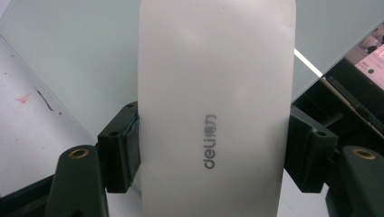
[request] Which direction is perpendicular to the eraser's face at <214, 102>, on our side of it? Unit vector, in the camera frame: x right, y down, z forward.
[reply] [-0.07, 0.12, -0.99]
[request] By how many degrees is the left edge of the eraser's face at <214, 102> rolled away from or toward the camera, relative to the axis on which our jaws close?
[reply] Away by 4 degrees
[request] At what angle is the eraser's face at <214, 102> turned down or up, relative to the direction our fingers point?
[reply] Up by 10 degrees
